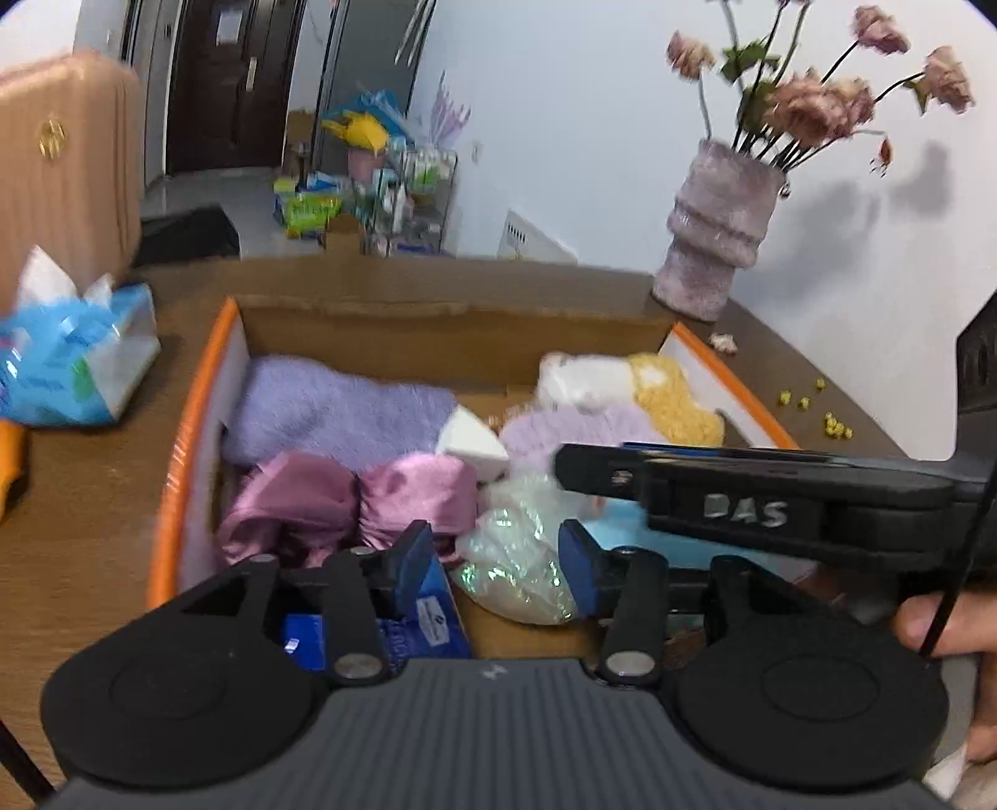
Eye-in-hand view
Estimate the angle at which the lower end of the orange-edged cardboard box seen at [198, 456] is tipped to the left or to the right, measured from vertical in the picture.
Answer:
13° left.
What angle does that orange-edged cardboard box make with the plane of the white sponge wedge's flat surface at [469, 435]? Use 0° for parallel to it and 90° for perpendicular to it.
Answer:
3°.
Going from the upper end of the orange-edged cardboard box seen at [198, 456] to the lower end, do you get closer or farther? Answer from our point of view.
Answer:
Closer.
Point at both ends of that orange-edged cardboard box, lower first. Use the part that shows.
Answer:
[174, 614] and [244, 303]
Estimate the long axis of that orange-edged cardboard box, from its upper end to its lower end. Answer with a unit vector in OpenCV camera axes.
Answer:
(0.29, 0.62, -0.73)
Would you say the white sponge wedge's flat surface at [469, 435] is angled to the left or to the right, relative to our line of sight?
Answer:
Right.
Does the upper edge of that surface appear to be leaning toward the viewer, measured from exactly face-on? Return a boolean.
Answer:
False
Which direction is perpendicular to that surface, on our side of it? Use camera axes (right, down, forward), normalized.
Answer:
(0.38, -0.74, -0.55)
